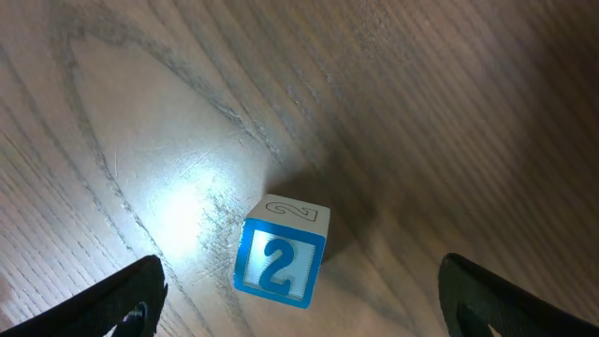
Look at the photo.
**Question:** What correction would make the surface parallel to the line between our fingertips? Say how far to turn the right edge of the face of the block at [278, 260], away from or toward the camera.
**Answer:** Turn it away from the camera by 10°

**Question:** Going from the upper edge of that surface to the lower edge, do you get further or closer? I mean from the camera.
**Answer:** Further

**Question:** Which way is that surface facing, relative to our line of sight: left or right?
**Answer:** Left

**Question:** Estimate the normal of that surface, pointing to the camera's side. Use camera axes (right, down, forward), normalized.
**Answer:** [-0.17, 0.18, -0.97]

